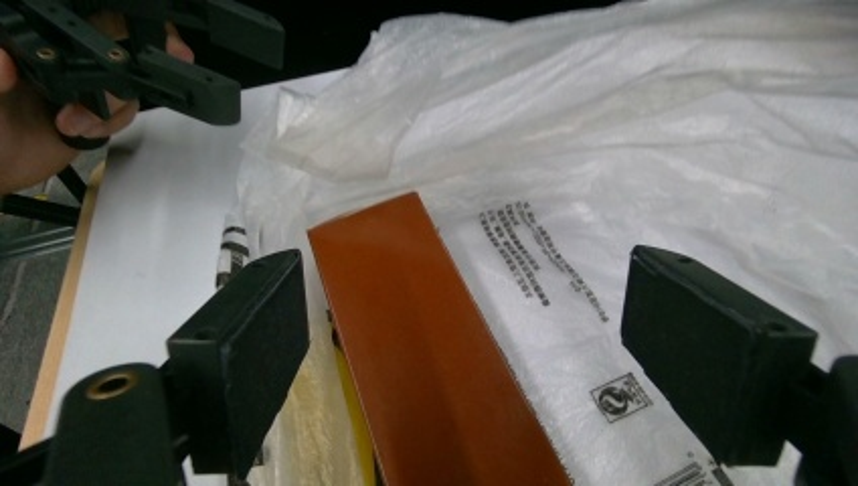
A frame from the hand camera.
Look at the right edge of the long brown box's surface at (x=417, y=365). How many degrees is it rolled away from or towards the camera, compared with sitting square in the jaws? 6 deg towards the camera.
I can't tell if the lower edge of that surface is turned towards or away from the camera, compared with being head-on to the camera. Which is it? Towards the camera.
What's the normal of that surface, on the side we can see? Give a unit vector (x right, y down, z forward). (-0.10, -0.57, -0.81)
